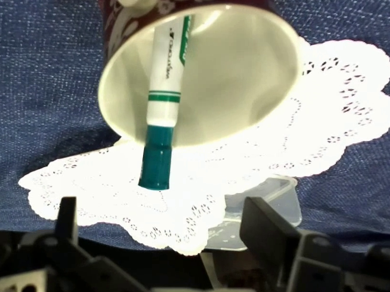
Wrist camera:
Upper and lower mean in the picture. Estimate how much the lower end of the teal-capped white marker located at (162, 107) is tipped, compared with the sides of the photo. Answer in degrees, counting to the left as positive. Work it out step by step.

Ends: lower (152, 189); upper (173, 15)
Result: 7

